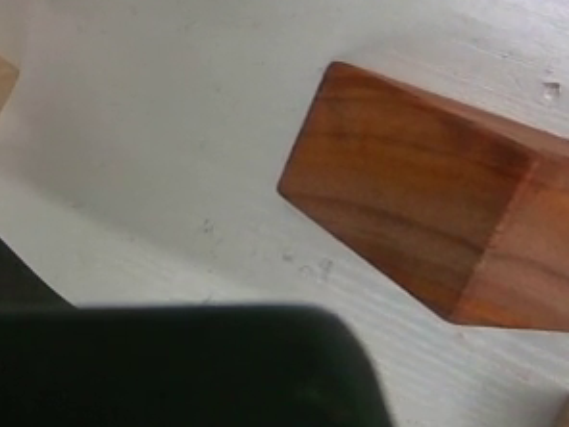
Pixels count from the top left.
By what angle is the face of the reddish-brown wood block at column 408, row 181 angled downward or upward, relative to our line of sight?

Up by 6°.

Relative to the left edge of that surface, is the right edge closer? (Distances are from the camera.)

Yep.

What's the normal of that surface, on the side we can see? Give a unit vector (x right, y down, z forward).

x=-0.71, y=-0.07, z=-0.70

